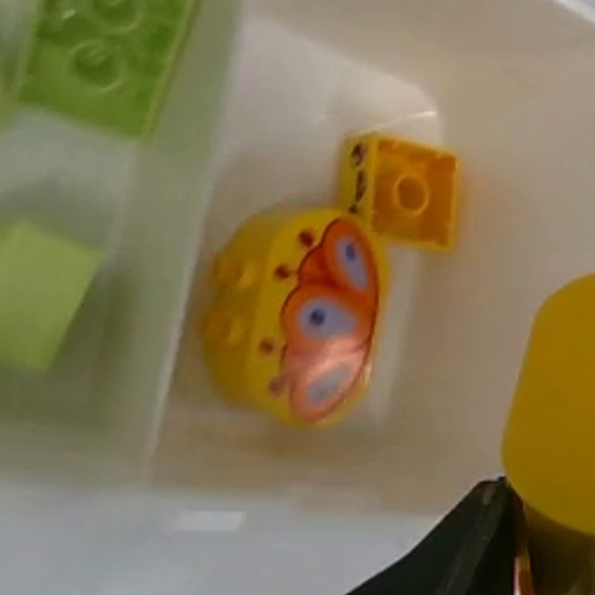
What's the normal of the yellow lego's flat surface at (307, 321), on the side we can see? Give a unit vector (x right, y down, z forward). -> [0.39, 0.02, -0.92]
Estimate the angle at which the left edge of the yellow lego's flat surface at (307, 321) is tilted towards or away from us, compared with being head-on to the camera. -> towards us by 24°
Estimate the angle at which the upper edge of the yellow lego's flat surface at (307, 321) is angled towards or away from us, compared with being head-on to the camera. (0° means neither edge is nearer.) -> towards us by 3°
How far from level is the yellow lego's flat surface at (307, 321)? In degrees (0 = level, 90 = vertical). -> 1°
